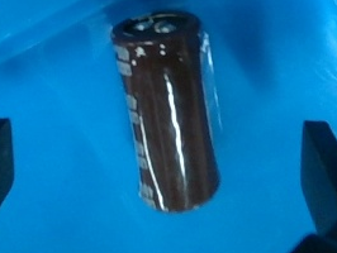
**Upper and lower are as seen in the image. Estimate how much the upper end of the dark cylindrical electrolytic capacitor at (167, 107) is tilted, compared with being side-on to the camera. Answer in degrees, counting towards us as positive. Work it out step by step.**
Ends: upper (150, 14); lower (185, 210)
Axis, lower to upper (right, down, forward): [-0.16, -0.85, -0.50]
Result: 29

